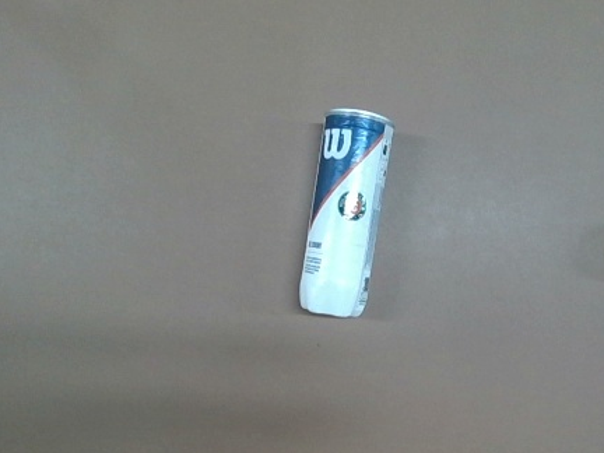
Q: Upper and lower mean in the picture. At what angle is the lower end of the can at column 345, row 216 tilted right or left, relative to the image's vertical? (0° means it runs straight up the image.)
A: 9° left.
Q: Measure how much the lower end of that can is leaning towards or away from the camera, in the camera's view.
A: 4° towards.
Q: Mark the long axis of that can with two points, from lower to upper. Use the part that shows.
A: column 328, row 315 and column 362, row 110
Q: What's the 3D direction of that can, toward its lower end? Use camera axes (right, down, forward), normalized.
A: x=-0.17, y=0.99, z=-0.03
